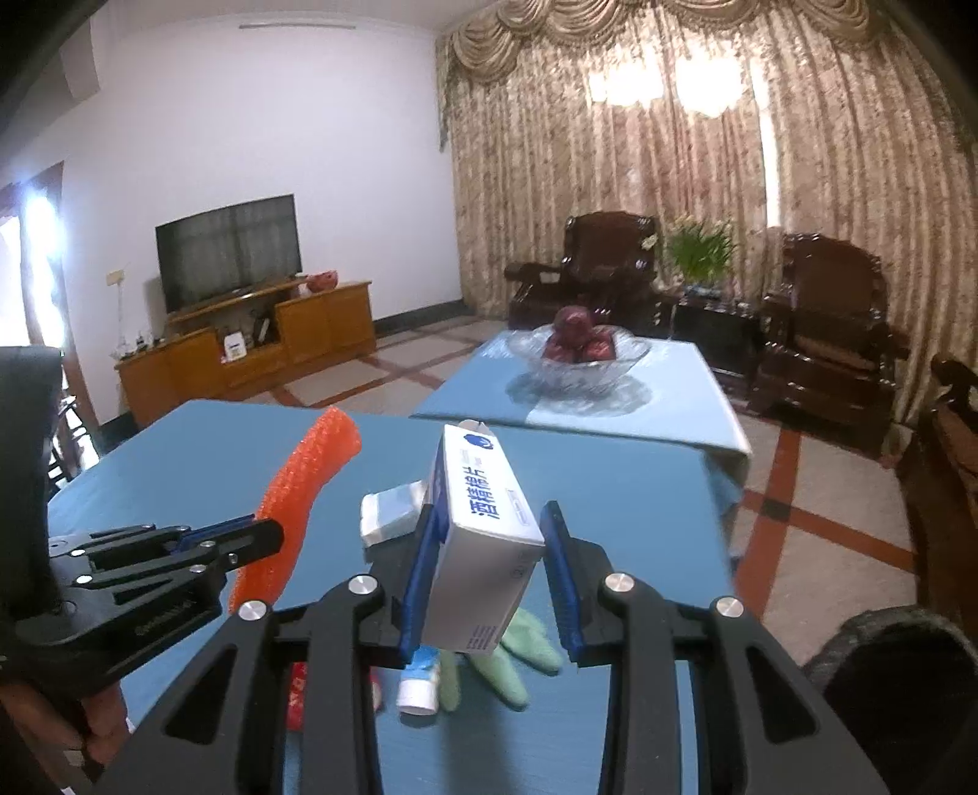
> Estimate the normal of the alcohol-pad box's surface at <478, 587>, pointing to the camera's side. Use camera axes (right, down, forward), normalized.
[0.09, 0.17, -0.98]
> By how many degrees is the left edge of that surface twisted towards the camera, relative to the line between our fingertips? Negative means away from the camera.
5
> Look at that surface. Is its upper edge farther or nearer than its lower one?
nearer
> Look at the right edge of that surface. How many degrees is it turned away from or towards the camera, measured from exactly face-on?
away by 5 degrees
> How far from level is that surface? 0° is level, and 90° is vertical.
77 degrees
